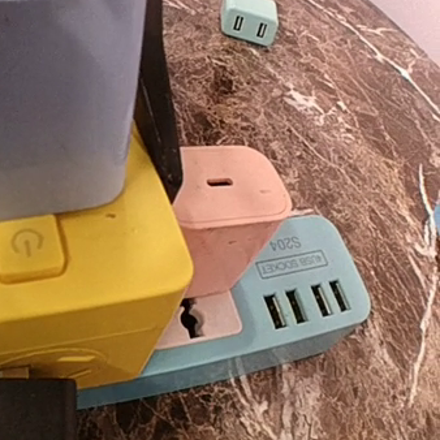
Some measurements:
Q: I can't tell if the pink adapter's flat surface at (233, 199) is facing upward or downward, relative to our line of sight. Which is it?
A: upward
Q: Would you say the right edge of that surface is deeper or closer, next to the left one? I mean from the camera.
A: deeper
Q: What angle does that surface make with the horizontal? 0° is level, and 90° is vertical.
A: 2 deg
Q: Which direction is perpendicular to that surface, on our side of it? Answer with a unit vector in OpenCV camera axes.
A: (0.34, -0.60, -0.72)
